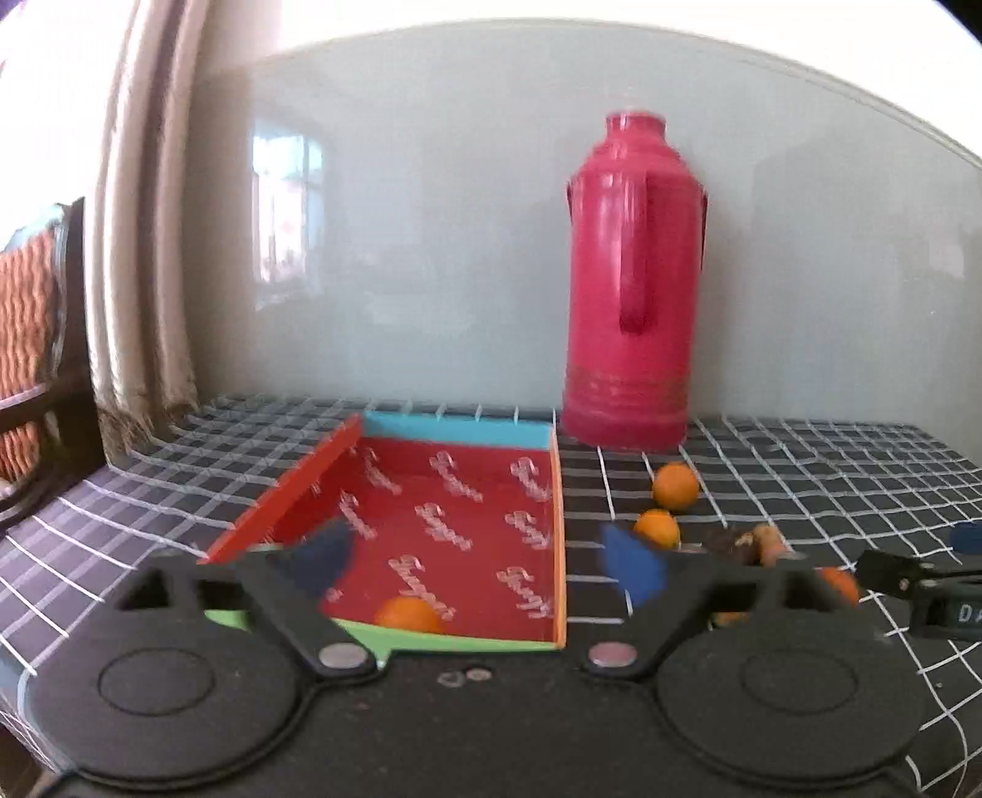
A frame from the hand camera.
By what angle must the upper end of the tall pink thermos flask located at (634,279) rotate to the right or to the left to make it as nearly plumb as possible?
turn it to the left by 1 degree

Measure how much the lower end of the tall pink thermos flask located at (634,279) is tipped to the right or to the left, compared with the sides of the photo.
to the left by 4 degrees

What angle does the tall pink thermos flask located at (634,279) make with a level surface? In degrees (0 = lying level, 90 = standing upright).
88 degrees

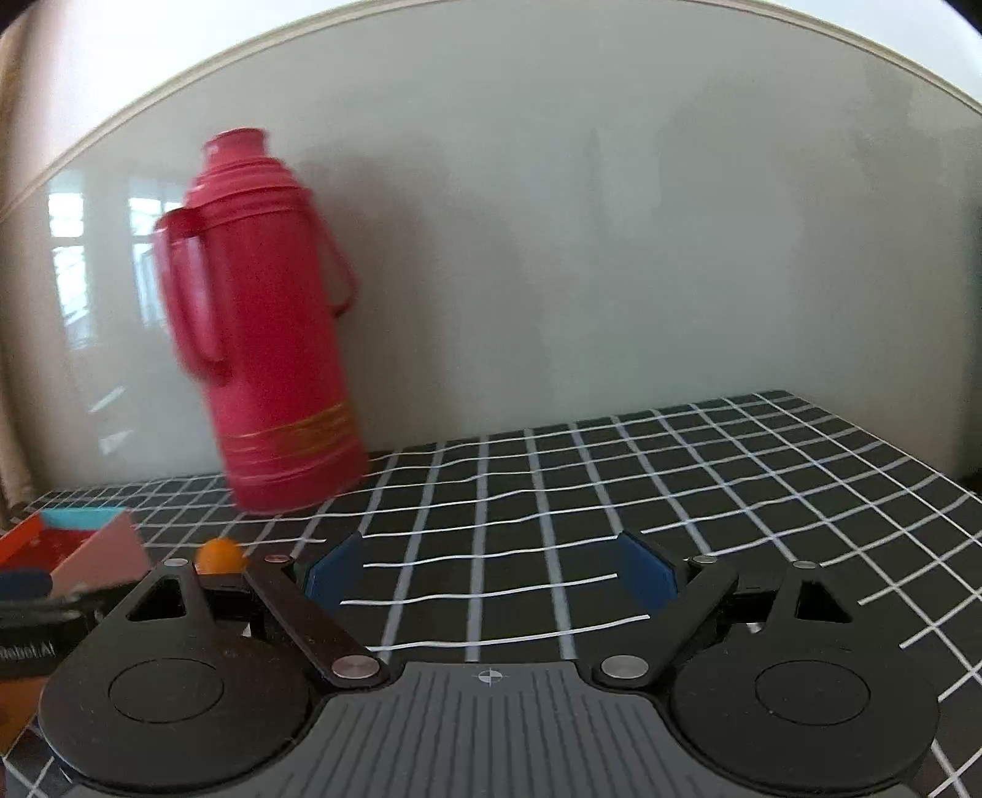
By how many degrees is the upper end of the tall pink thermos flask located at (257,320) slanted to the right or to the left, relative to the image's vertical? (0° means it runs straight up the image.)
to the left by 13 degrees

